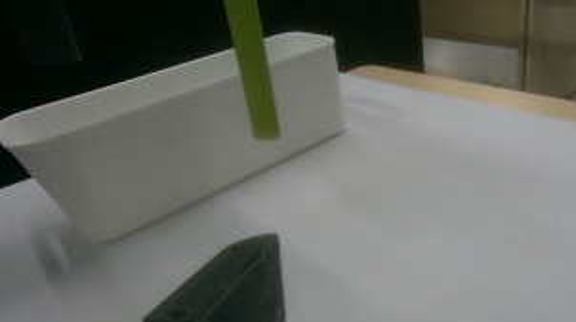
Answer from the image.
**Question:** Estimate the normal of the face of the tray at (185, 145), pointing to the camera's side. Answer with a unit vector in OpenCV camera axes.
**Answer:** (0.46, 0.30, -0.84)

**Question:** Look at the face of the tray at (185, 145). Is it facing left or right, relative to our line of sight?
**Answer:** right

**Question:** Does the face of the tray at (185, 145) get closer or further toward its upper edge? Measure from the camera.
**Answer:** closer

